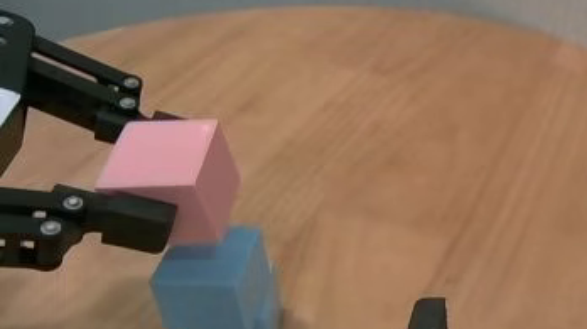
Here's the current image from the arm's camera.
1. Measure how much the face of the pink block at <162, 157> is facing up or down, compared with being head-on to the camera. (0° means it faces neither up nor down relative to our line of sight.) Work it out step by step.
Normal (right, down, forward): (-0.18, -0.67, -0.72)
Result: 45° up
